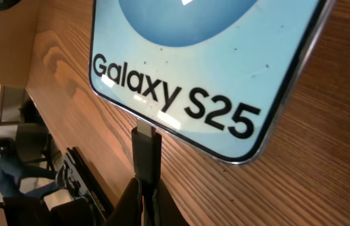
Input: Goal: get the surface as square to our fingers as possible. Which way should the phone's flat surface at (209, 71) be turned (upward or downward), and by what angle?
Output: turn it 11° down
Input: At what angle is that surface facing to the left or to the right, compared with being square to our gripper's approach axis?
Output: 40° left
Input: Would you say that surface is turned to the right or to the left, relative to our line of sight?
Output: left
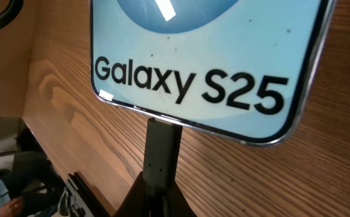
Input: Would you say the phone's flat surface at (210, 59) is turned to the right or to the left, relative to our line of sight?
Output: left
